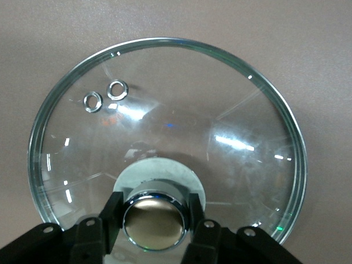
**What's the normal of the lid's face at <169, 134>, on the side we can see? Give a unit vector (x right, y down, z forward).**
x=0.01, y=0.22, z=-0.97

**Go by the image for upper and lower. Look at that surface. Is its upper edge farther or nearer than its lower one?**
Nearer

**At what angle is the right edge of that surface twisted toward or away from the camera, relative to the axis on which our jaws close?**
Toward the camera by 1 degree

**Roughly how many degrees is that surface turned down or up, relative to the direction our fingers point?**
Down by 7 degrees

